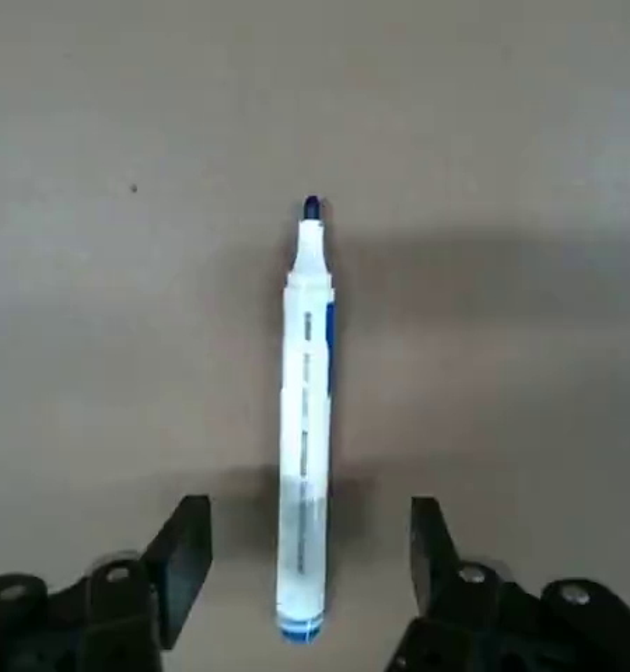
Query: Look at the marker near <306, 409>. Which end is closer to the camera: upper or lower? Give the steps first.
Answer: Ends: upper <312, 196>; lower <300, 643>
Axis, lower to upper (right, down, forward): (0.03, -0.99, -0.10)
Result: the upper end
